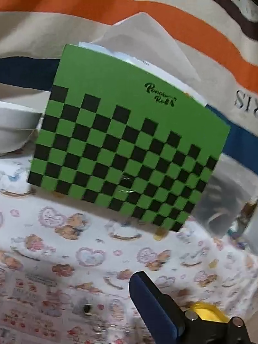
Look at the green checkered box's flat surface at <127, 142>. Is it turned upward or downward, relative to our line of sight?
Down
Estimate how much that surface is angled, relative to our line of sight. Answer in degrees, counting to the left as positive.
-14
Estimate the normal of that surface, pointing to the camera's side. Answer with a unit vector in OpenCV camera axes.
x=0.24, y=0.33, z=-0.91
